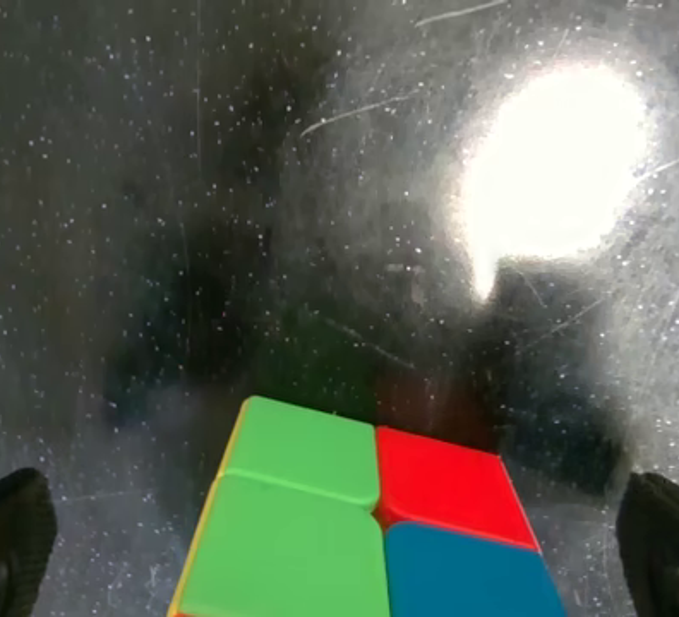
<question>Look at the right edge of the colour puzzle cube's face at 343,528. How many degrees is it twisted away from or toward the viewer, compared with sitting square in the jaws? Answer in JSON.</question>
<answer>{"direction": "away", "degrees": 13}</answer>
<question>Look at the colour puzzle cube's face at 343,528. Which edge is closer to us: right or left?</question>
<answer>The left edge</answer>
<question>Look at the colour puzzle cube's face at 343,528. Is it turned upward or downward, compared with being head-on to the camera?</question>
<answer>Up</answer>
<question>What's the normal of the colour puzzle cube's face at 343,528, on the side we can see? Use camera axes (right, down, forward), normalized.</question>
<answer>[0.26, -0.90, -0.35]</answer>
